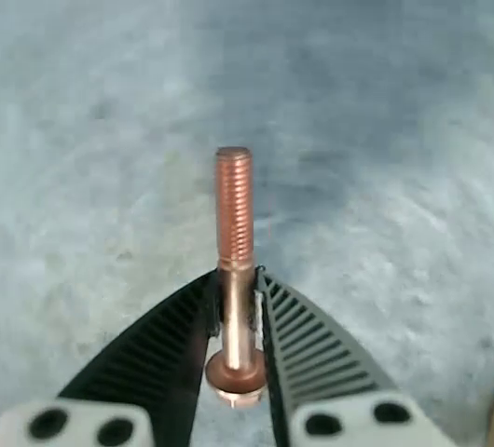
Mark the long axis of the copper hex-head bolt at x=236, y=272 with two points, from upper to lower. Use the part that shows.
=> x=237, y=147 and x=236, y=406
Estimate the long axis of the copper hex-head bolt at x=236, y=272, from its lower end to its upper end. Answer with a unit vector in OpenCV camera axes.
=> x=0.01, y=-0.97, z=-0.23
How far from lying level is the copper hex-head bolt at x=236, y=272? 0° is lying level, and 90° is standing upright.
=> 12 degrees
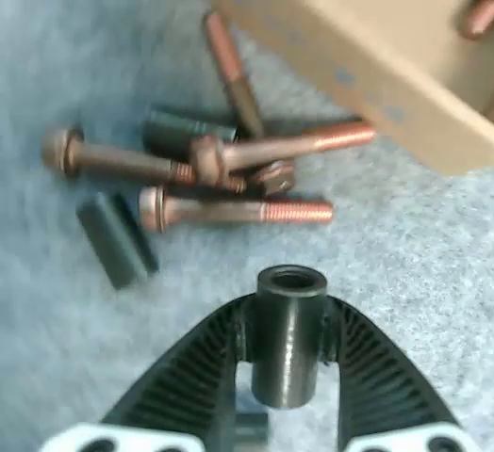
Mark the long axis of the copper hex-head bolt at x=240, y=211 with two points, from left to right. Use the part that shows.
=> x=138, y=209 and x=333, y=213
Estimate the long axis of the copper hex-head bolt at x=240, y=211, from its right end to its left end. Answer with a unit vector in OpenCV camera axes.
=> x=-1.00, y=-0.01, z=-0.06
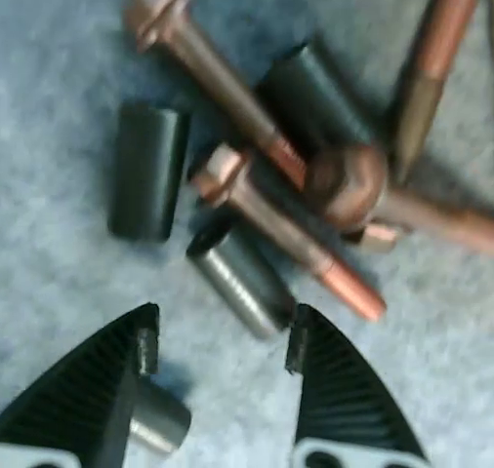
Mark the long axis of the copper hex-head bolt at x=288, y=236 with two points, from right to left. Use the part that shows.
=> x=382, y=315 and x=203, y=164
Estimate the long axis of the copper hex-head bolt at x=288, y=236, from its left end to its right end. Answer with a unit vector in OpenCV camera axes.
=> x=0.69, y=0.57, z=0.44
